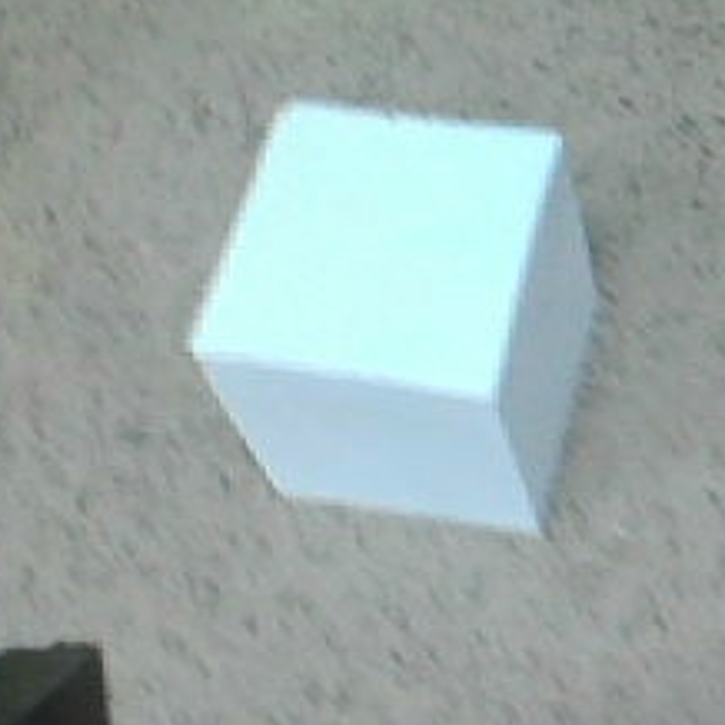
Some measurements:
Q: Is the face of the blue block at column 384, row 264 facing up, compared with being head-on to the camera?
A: yes
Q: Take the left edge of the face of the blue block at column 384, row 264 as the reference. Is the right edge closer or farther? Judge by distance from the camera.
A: closer
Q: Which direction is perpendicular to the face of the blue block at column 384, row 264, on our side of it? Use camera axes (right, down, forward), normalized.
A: [-0.23, -0.49, -0.84]
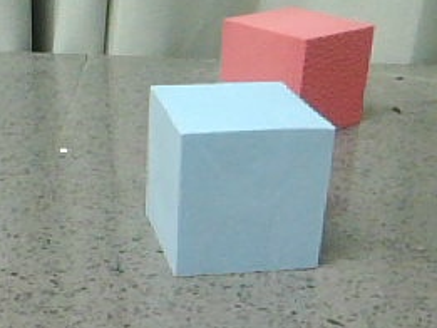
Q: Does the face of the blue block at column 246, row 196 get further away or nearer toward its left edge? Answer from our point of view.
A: nearer
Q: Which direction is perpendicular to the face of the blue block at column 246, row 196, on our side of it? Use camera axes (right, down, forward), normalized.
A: [0.26, 0.33, -0.91]
